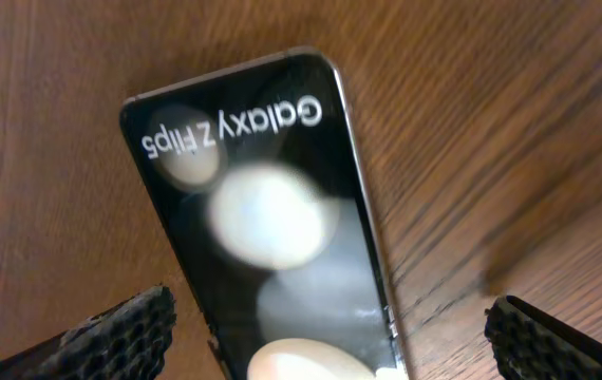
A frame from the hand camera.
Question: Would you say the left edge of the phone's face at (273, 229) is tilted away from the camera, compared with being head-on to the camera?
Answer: Yes.

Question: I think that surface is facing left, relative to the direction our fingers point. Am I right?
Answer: Yes.

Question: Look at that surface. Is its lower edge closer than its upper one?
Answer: No.

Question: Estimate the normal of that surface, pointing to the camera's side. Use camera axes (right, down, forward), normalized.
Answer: x=-0.30, y=0.39, z=-0.87

